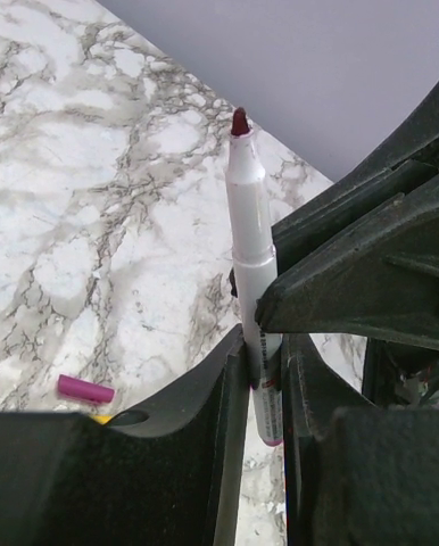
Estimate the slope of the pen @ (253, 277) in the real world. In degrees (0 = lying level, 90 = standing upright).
51 degrees.
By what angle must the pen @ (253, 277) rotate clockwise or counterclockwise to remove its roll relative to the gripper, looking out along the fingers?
Turn it 2 degrees clockwise.
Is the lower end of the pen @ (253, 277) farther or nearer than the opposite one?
Farther.
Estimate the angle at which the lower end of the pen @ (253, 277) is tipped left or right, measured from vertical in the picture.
5 degrees right.
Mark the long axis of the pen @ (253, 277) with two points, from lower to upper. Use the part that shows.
(268, 446) and (238, 108)
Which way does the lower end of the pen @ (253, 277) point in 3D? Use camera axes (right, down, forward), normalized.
[0.12, 0.81, 0.58]
